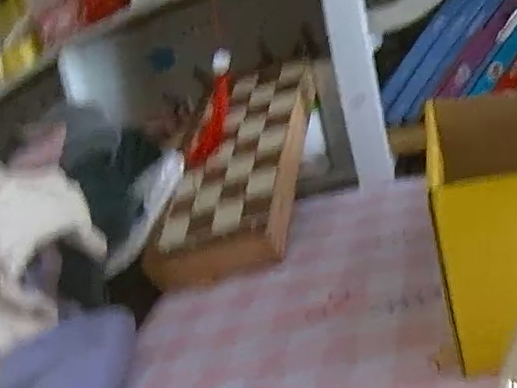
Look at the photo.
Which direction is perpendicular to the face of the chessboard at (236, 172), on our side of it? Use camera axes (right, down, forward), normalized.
(-0.41, -0.67, -0.62)
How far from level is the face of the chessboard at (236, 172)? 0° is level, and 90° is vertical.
25 degrees
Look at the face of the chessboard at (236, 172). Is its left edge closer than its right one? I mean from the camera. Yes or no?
No
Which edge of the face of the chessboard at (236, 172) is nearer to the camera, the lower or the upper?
Lower
